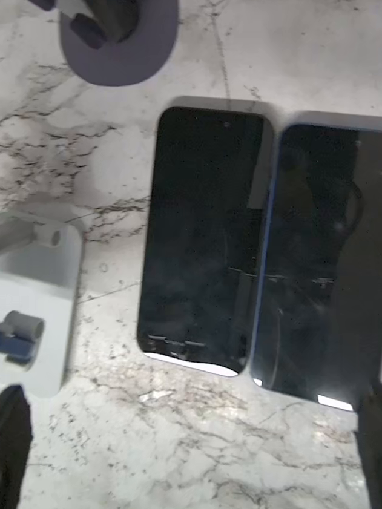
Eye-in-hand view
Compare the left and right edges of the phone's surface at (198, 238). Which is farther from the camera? left
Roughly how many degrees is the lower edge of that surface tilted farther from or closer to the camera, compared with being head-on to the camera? 10 degrees farther
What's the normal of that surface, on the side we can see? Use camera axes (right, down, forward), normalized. (-0.22, 0.20, -0.96)
